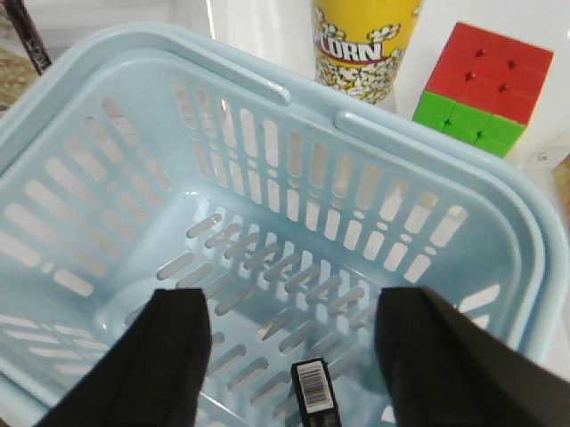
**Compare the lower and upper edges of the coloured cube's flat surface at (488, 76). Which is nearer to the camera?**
Lower.

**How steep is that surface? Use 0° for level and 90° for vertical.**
3 degrees.

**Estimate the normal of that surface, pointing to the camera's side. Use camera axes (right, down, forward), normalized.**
[-0.02, -0.38, -0.92]

